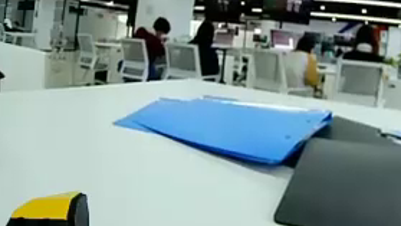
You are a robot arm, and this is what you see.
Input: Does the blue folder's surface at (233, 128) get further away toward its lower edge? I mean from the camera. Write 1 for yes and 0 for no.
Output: 0
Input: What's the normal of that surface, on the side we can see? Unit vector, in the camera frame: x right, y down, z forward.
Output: [-0.08, -0.95, -0.32]
